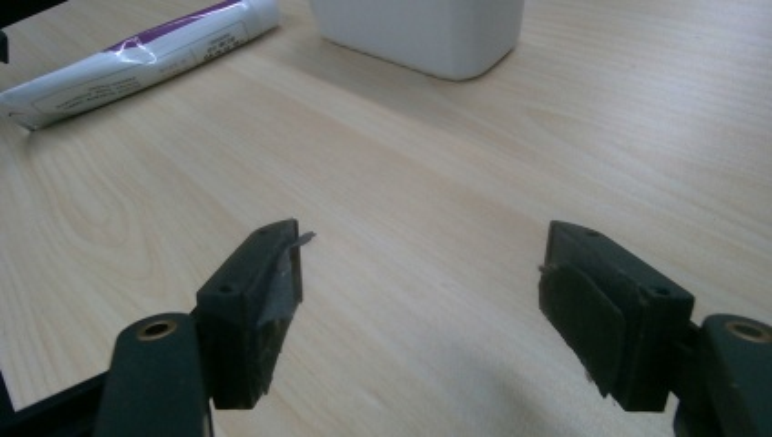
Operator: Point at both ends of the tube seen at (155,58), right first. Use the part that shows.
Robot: (280,11) and (1,114)
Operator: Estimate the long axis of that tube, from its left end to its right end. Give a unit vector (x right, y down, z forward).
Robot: [0.81, -0.50, 0.32]
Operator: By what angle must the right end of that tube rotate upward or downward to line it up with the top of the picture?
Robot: turn it 20 degrees down
